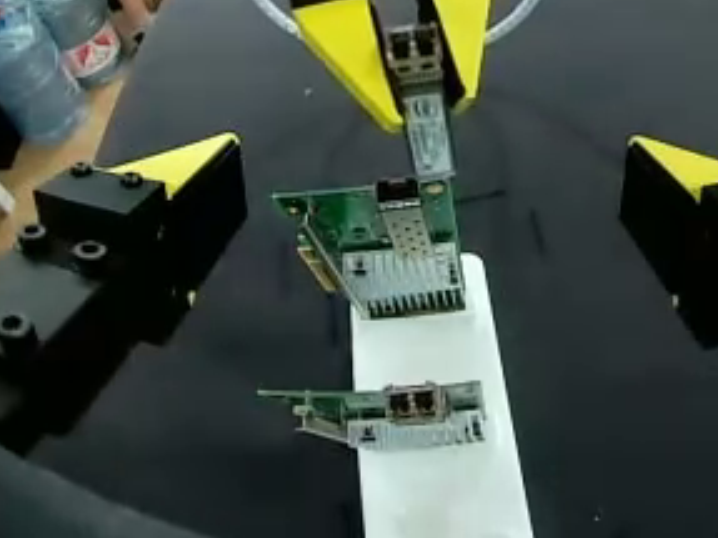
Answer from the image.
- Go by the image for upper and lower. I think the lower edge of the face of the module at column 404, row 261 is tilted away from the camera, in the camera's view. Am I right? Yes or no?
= yes
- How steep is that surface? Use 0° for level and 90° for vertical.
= 90°
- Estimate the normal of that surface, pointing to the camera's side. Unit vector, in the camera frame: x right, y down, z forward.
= (0.07, 0.91, -0.41)
